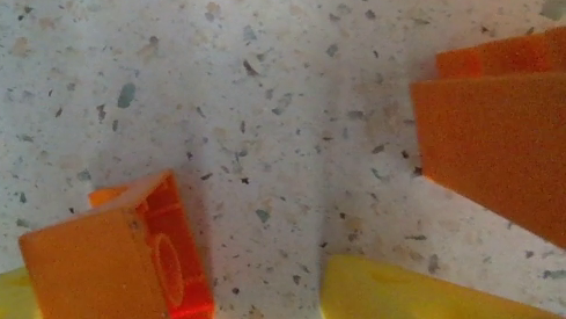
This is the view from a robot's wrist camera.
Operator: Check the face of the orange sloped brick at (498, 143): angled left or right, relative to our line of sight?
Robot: left
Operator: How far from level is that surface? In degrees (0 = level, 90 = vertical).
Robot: 90°
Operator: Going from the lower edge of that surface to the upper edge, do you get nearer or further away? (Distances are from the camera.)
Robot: nearer
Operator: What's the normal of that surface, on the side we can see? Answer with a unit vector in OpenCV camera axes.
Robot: (-0.99, 0.11, -0.03)
